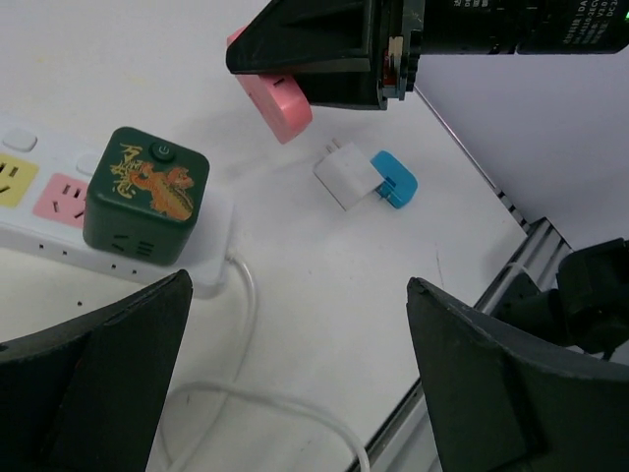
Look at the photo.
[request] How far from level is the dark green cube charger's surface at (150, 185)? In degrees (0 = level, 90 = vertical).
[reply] 1°
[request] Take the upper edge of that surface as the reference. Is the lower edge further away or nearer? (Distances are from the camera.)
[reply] nearer
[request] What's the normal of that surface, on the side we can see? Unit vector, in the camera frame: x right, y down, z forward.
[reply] x=0.49, y=-0.46, z=-0.74
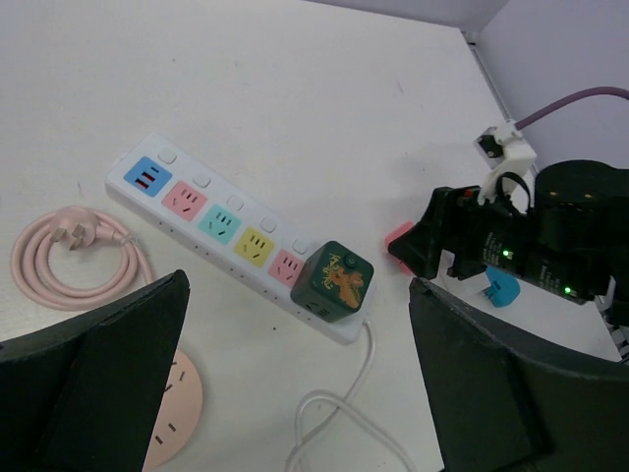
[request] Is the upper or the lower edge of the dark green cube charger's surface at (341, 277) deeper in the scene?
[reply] upper
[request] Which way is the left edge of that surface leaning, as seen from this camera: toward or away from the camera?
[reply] toward
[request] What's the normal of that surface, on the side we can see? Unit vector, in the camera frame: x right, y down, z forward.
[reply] x=0.39, y=-0.37, z=-0.84
